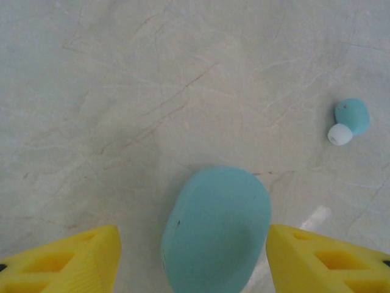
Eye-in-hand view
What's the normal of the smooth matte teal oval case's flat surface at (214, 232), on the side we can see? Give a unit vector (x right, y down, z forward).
x=0.26, y=0.00, z=-0.97
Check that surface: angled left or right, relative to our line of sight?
Right.
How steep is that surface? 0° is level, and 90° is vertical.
1 degree.
